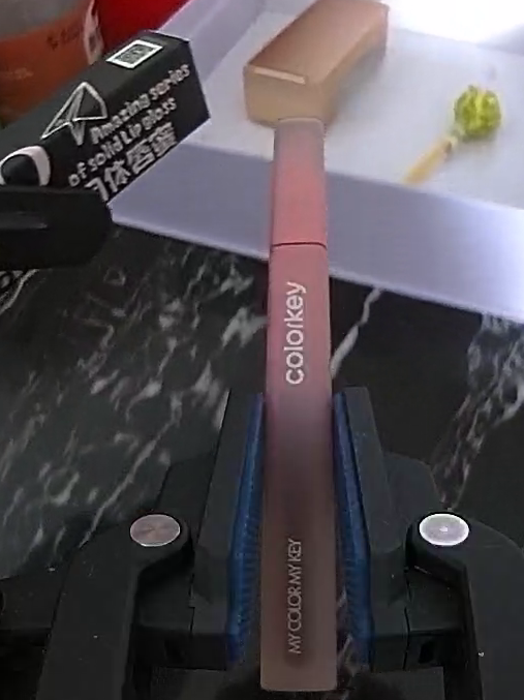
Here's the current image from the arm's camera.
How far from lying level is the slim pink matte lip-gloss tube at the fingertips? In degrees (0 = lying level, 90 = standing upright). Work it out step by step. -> Ends: upper (297, 119); lower (300, 691)
Axis, lower to upper (right, down, forward): [0.02, -0.93, 0.37]
Up: [-0.06, -0.53, -0.84]
Result: 10°
